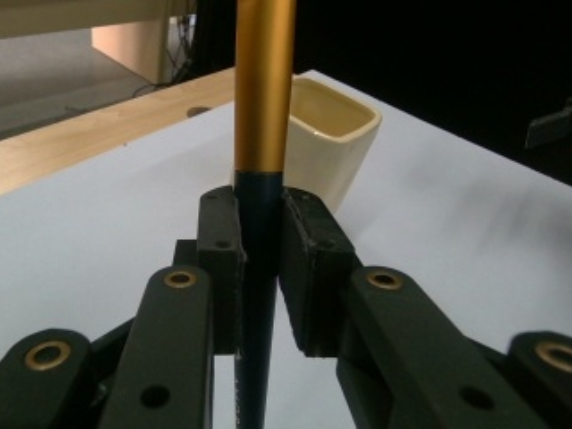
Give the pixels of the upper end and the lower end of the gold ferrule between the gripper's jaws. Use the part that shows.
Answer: x=268, y=0 and x=261, y=172
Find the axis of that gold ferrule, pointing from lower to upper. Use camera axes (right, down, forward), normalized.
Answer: x=0.07, y=-0.93, z=-0.36
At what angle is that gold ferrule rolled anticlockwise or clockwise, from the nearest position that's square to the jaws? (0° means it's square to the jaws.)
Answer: 0°.
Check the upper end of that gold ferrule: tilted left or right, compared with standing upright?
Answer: Left.
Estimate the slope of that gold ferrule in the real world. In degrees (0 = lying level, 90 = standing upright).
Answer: 67°.
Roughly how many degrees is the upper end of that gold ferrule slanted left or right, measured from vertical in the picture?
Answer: 3° right.
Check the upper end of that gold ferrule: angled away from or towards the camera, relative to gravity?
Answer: Away from the camera.
